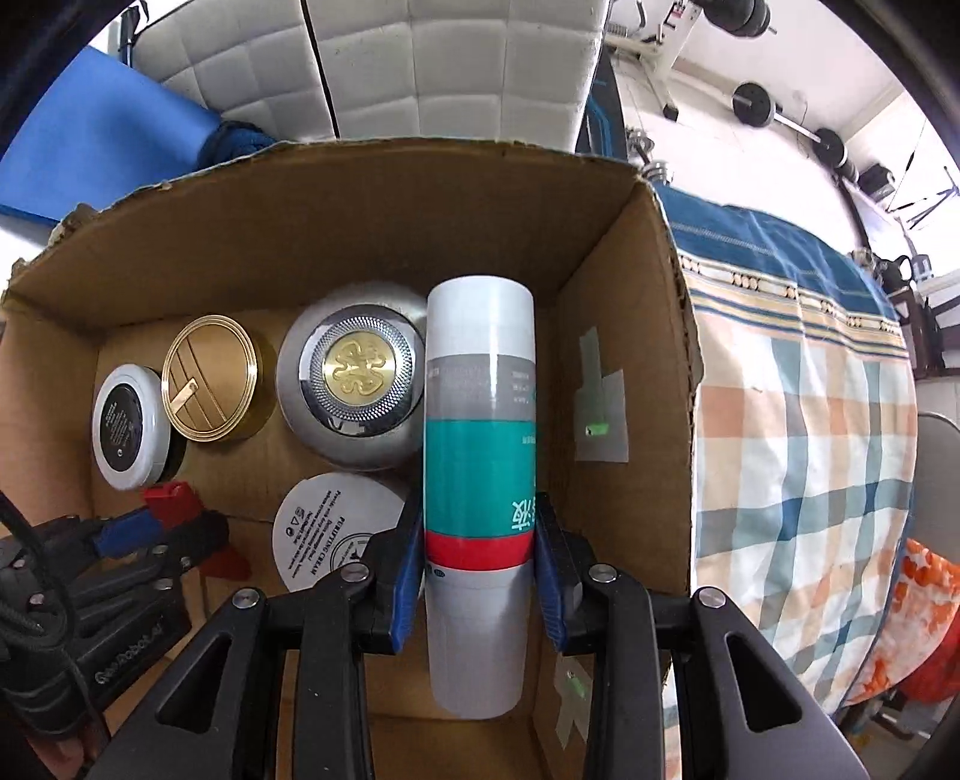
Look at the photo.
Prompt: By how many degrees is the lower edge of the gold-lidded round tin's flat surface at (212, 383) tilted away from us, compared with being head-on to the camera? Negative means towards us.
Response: -7

